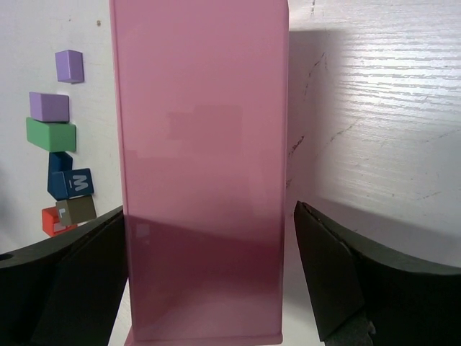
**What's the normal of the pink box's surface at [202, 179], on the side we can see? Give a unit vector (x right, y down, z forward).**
x=0.04, y=0.14, z=-0.99

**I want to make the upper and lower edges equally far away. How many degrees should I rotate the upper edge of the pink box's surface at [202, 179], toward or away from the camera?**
Turn it away from the camera by 9 degrees.

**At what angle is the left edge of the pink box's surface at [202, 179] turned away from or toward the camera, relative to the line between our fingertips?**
Toward by 2 degrees.

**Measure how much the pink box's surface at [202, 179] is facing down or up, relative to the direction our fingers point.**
Up by 42 degrees.

